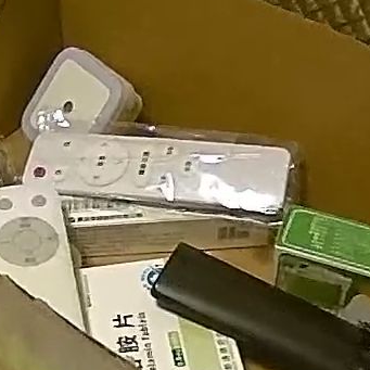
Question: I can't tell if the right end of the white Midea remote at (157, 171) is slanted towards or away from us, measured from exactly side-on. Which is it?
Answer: Towards

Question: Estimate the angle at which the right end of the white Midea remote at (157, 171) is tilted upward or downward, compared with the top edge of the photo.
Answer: 7° down

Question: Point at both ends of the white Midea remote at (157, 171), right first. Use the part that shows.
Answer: (289, 187) and (26, 157)

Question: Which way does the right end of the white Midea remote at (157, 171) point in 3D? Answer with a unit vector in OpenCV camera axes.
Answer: x=0.97, y=0.12, z=-0.22

